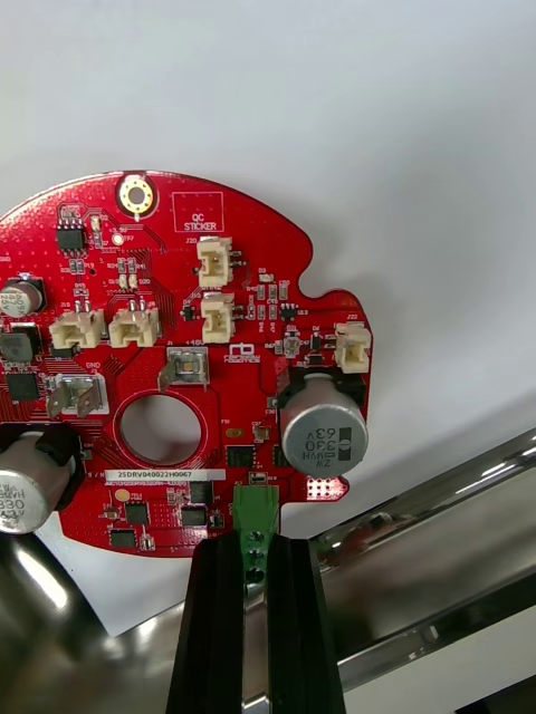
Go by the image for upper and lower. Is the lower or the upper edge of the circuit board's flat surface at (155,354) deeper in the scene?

Lower.

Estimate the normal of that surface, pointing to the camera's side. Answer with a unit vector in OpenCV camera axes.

x=0.11, y=0.35, z=-0.93

